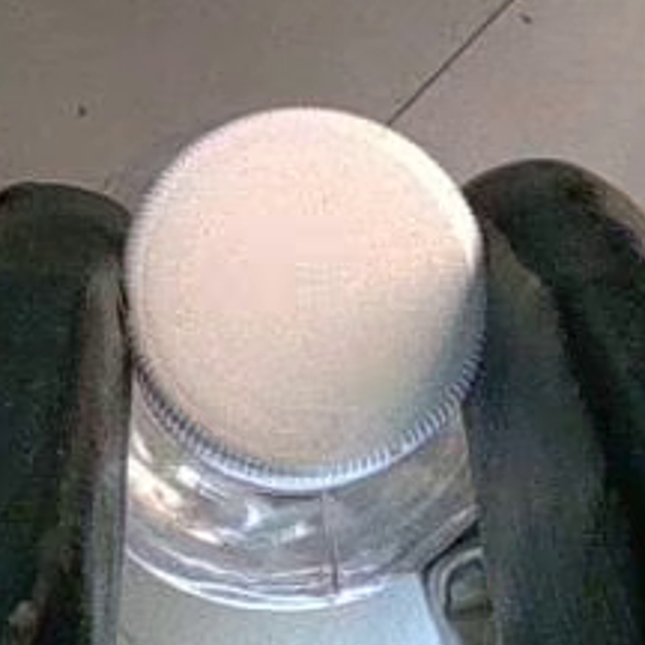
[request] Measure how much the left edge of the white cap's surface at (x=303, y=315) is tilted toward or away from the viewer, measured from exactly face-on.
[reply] Away by 3°.
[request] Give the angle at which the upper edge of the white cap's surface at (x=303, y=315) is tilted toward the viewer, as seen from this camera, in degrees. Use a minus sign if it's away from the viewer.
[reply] 2
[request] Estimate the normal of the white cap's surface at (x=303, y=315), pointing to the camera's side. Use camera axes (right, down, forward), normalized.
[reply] x=-0.04, y=0.04, z=-1.00
